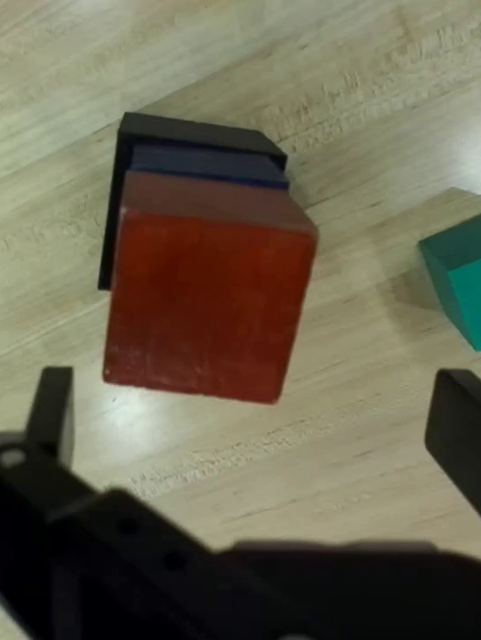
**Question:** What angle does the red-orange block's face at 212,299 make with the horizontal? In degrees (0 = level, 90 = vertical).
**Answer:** 1 degree

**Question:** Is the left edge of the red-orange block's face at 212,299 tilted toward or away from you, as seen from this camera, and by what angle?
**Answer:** toward me by 4 degrees

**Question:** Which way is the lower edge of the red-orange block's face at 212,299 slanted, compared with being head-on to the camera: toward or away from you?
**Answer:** away from me

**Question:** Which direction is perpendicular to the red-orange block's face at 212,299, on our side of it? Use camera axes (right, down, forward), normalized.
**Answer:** [0.11, 0.41, -0.91]

